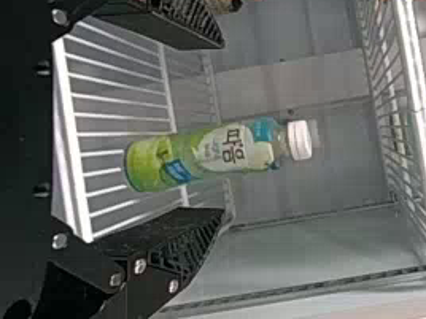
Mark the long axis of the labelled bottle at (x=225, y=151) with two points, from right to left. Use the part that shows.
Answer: (x=310, y=135) and (x=125, y=170)
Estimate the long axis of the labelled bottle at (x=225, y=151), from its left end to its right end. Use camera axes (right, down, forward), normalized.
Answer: (0.94, -0.17, -0.31)
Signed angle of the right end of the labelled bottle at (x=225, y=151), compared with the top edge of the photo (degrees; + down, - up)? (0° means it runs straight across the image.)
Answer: -11
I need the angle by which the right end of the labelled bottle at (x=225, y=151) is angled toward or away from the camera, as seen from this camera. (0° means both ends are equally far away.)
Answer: 17° toward
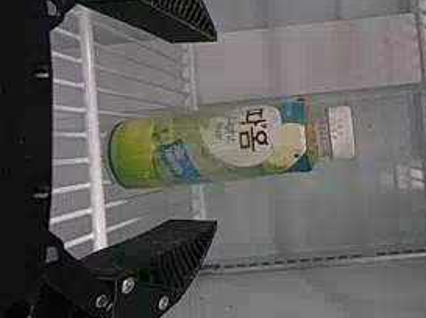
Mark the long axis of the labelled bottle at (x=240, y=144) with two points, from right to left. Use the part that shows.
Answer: (x=354, y=135) and (x=105, y=155)
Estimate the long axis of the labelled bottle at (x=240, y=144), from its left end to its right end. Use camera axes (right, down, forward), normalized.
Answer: (0.95, -0.07, -0.32)
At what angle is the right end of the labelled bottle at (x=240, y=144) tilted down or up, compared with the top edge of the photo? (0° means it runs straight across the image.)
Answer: 5° up
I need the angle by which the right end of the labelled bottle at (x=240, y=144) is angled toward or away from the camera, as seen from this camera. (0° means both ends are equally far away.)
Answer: 16° toward
